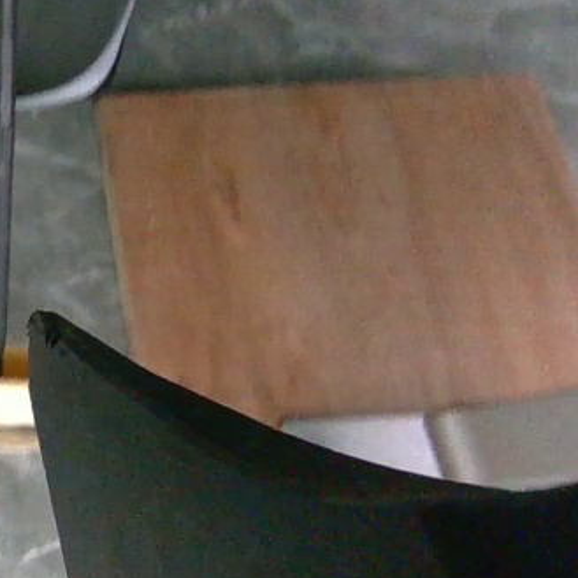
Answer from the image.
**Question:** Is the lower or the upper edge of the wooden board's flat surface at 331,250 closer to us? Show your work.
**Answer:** Normal (right, down, forward): (0.41, -0.28, -0.87)
Result: Lower

